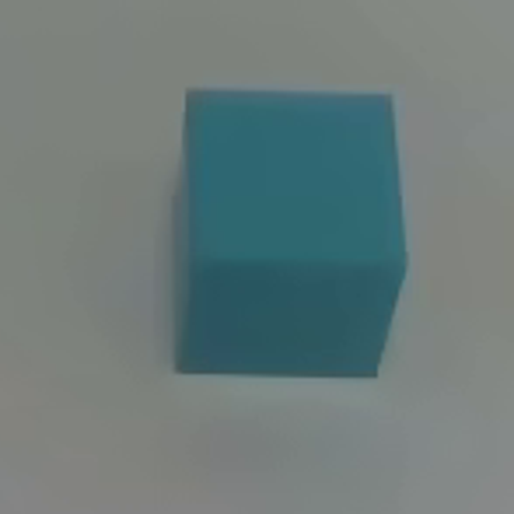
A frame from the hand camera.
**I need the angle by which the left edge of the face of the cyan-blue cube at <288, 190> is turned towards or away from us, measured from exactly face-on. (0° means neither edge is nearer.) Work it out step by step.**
Normal (right, down, forward): [0.06, -0.57, -0.82]
Result: 5° towards

